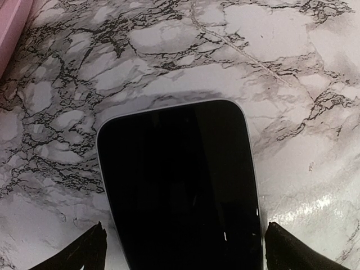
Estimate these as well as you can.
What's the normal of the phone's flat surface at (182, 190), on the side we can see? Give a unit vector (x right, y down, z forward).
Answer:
(-0.06, 0.00, -1.00)
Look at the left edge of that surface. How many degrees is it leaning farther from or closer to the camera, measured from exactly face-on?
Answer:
Farther from the camera by 3 degrees
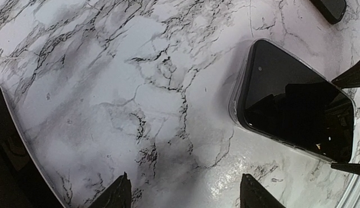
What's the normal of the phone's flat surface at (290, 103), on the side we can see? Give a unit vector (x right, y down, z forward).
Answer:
(0.10, -0.15, -0.98)
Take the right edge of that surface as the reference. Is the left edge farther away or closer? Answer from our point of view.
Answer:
Closer
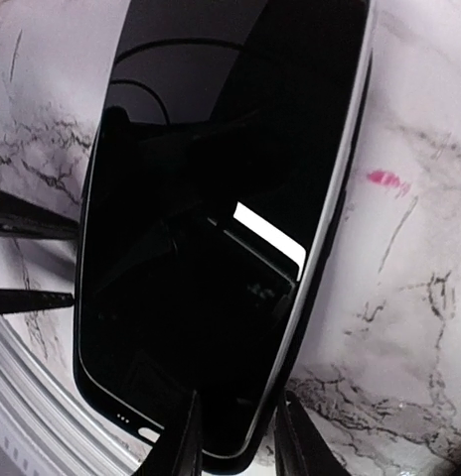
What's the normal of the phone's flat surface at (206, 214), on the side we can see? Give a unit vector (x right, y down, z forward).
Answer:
(-0.37, 0.14, -0.92)
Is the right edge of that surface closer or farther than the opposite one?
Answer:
Closer
